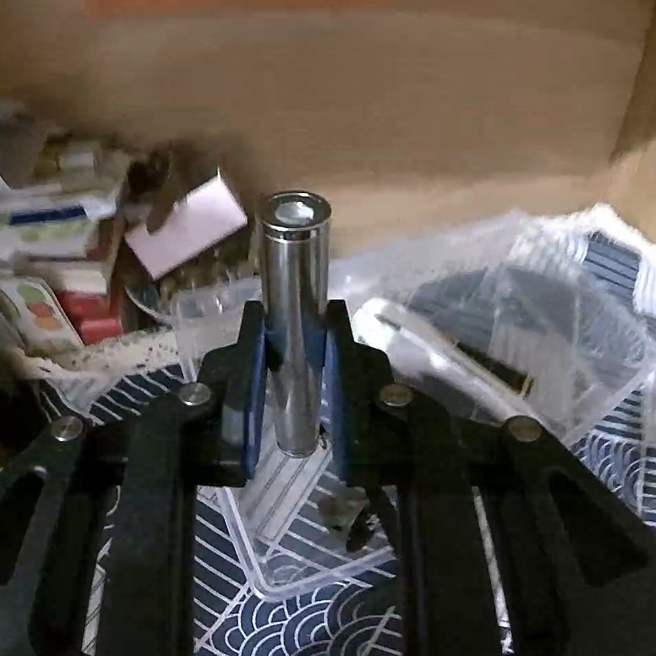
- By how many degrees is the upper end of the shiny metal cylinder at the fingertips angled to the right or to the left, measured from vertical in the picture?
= To the left by 1°.
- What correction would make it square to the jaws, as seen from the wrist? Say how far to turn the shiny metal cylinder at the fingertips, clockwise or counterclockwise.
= Turn it clockwise by 1°.
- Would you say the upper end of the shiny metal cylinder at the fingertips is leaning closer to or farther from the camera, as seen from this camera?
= Closer to the camera.
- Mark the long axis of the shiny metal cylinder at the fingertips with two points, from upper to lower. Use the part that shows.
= (293, 192) and (297, 456)
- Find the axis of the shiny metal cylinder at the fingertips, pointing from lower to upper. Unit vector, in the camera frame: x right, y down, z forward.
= (0.03, -0.78, -0.63)
